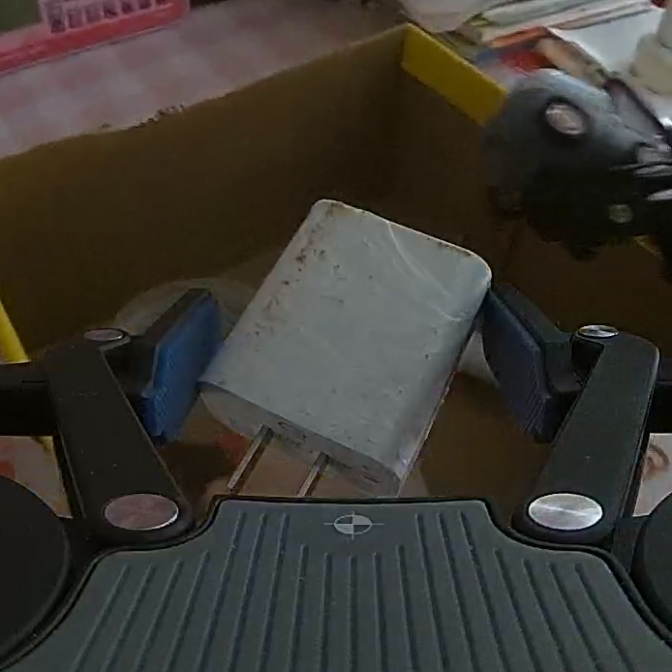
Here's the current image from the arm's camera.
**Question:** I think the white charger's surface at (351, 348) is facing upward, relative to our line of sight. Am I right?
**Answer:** yes

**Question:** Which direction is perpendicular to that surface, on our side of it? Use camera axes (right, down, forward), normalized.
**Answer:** (0.01, -0.50, -0.87)

